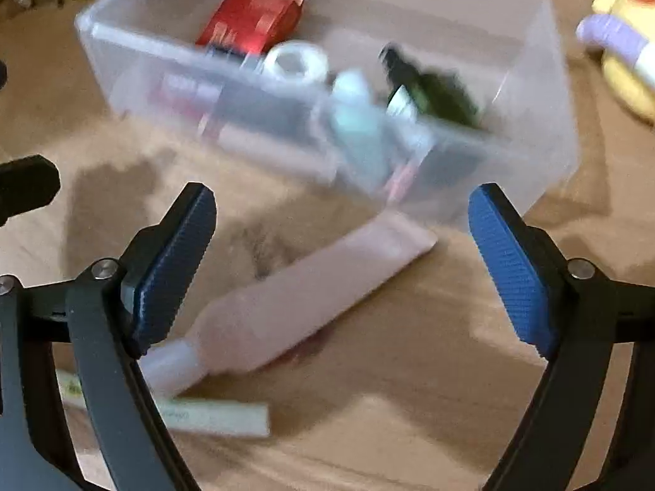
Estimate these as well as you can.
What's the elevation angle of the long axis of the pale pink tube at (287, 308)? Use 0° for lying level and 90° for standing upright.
11°
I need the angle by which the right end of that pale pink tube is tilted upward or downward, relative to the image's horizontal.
30° upward
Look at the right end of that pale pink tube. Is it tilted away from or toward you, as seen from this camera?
away from me
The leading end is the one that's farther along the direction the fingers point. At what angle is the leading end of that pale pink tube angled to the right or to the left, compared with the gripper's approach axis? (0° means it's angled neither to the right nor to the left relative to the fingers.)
48° to the right
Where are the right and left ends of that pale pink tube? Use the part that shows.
(421, 217) and (144, 380)
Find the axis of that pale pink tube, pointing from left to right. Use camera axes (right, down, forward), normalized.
[0.76, -0.47, 0.45]
